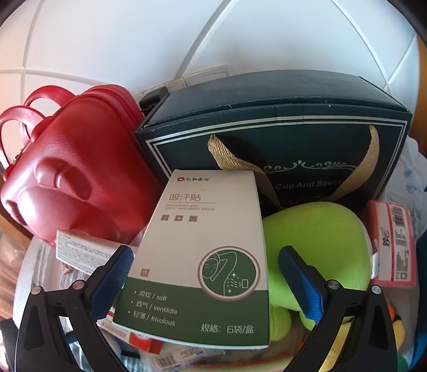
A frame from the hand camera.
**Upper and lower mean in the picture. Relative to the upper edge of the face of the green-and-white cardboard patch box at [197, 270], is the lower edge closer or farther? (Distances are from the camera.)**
closer

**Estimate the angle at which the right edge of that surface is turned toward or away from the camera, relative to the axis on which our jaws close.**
toward the camera by 5°

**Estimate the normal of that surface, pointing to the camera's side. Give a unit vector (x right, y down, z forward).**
[-0.05, -0.79, -0.61]

